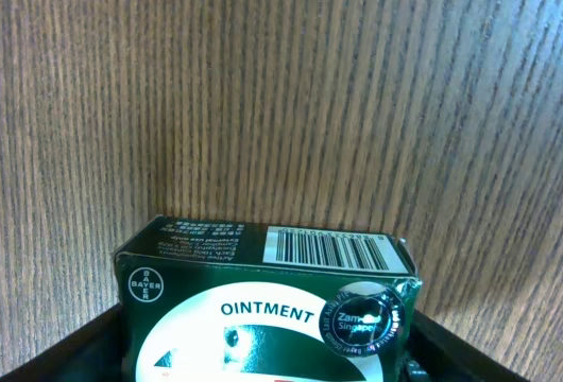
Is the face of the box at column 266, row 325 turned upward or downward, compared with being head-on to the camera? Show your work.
Normal (right, down, forward): (-0.02, 0.13, -0.99)
Result: Downward
